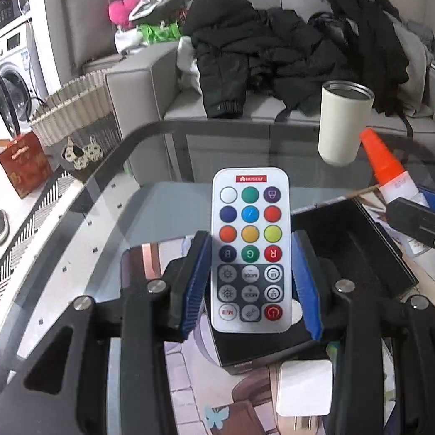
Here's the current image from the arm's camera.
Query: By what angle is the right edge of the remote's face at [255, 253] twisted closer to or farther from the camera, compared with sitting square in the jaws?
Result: 2 degrees closer
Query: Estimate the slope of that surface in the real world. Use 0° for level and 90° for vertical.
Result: 33 degrees
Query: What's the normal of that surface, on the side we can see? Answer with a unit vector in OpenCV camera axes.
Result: [-0.15, -0.16, -0.98]
